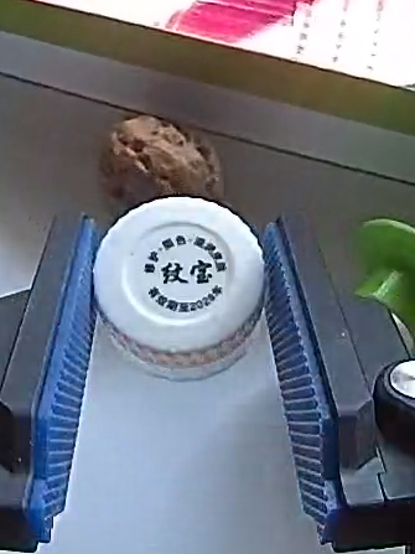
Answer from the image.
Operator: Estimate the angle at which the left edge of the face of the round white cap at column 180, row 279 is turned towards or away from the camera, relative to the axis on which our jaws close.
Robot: 0 degrees
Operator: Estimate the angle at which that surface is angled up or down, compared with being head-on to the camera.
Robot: 18 degrees up
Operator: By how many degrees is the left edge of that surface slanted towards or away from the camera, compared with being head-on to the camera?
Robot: 1 degree towards the camera
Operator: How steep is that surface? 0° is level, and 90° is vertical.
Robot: 8 degrees
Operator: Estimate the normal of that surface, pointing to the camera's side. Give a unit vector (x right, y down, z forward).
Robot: (0.05, -0.31, -0.95)
